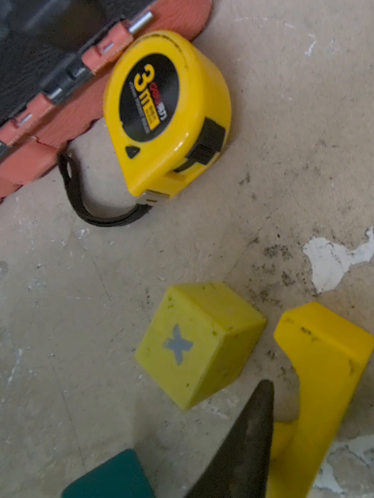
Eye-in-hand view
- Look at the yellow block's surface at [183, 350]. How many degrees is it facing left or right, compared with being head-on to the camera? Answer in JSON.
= {"direction": "left", "degrees": 43}
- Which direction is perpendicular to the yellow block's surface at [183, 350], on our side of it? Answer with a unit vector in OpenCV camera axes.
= [-0.67, -0.06, -0.74]
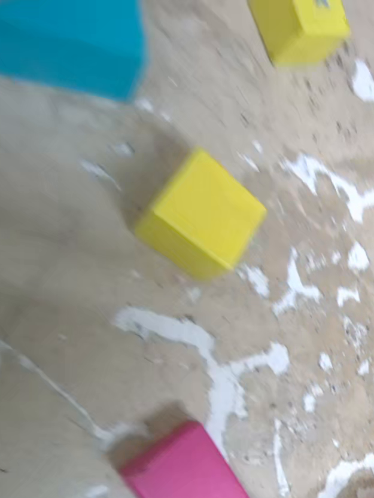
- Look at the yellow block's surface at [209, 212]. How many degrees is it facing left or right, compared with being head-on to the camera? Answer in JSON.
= {"direction": "right", "degrees": 22}
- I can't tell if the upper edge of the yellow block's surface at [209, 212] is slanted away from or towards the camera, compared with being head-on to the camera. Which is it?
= away
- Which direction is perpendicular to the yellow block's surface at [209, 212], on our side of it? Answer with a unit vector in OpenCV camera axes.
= [0.31, -0.21, -0.93]
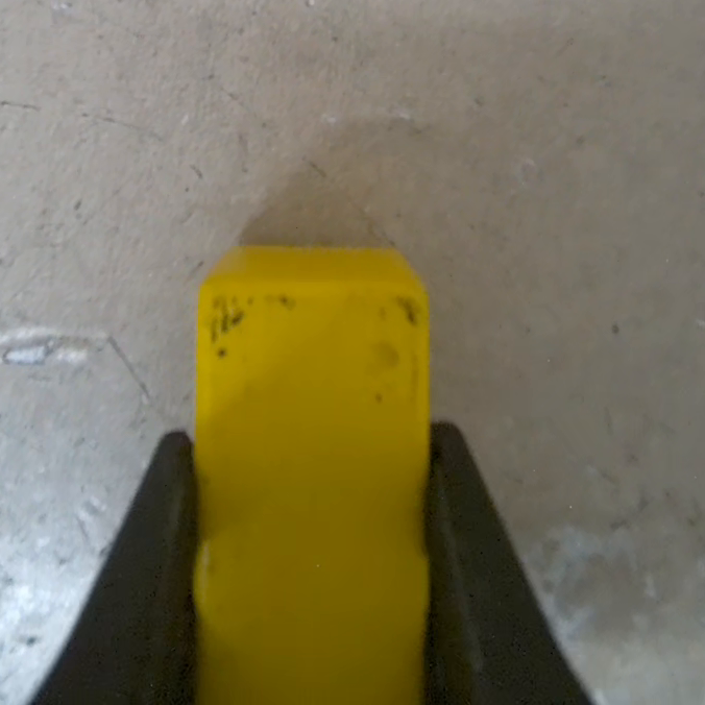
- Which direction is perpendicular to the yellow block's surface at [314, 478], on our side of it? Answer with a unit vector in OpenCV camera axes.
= [0.10, 0.21, -0.97]
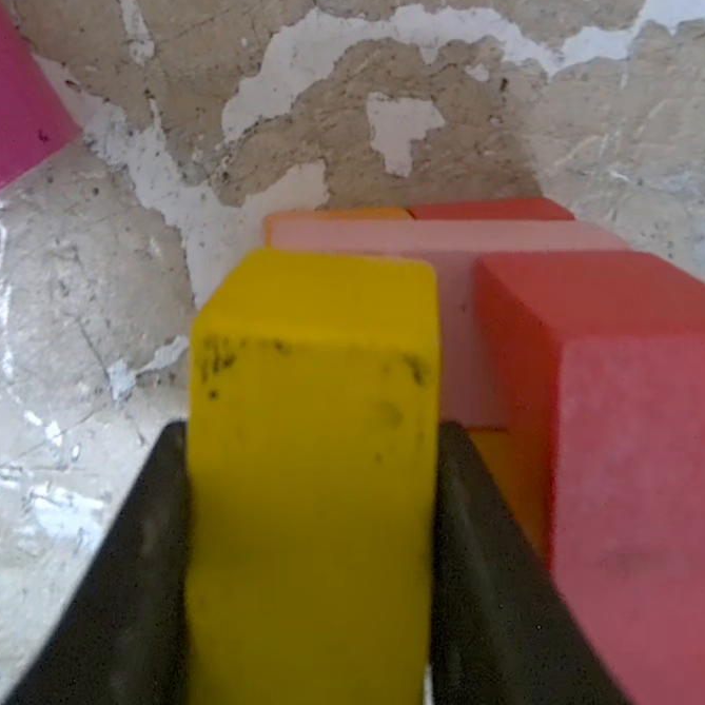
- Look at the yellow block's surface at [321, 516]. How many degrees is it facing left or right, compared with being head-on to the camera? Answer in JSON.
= {"direction": "left", "degrees": 6}
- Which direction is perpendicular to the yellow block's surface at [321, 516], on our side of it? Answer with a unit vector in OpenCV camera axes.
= [-0.04, 0.36, -0.93]
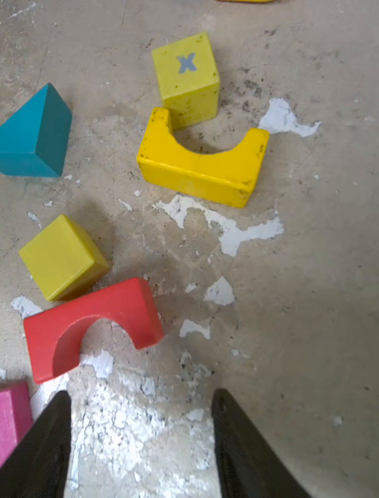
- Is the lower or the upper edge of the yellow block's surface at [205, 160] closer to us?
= lower
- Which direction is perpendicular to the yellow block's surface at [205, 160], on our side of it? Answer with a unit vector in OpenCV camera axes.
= [-0.02, -0.16, -0.99]
